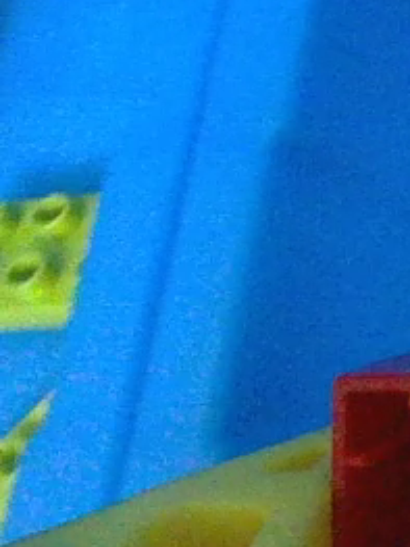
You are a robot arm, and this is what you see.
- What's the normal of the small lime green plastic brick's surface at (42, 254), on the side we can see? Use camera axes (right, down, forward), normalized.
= [-0.49, -0.29, -0.82]
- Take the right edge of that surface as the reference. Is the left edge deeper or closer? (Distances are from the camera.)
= deeper
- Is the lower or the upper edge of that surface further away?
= upper
